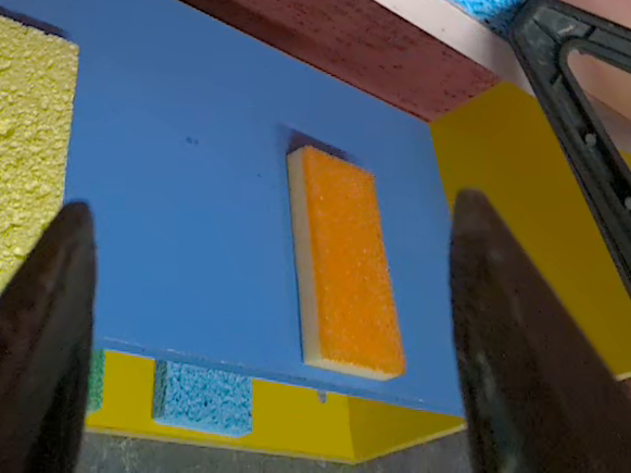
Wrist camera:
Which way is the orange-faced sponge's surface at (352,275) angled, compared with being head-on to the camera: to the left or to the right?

Right

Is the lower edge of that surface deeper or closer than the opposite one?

Closer

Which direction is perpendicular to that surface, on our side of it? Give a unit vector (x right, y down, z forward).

[0.69, -0.31, -0.66]

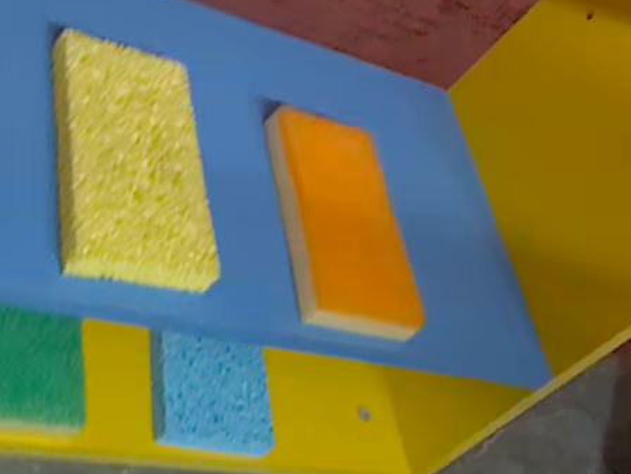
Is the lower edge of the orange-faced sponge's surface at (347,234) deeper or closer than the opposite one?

Closer

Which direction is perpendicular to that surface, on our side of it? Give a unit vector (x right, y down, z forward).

[0.55, -0.49, -0.67]

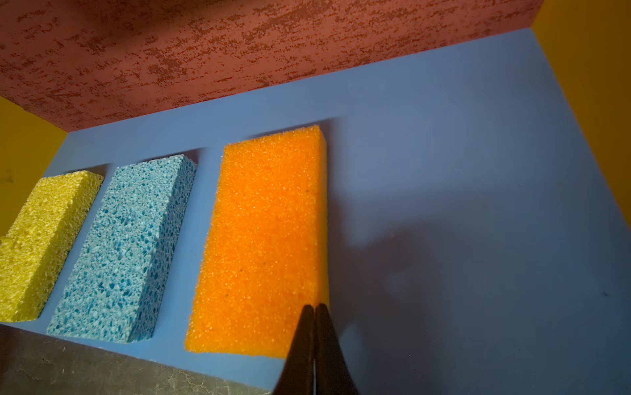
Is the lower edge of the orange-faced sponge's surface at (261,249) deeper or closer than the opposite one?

Closer

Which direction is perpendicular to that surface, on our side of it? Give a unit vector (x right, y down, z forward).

[-0.29, -0.41, -0.87]

